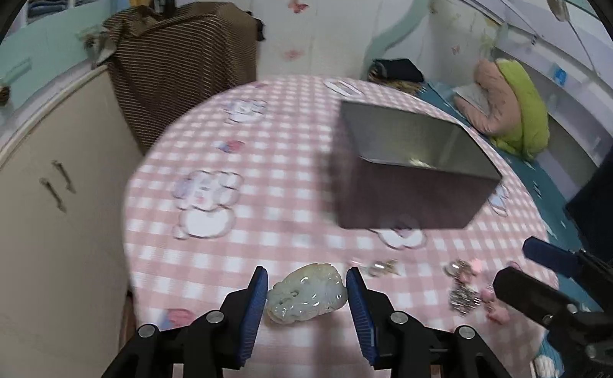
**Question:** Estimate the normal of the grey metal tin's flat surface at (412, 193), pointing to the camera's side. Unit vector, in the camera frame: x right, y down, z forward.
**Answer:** (0.03, 0.70, -0.71)

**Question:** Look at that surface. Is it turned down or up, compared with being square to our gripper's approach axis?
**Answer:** Down.

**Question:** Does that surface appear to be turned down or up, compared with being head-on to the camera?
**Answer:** Down.

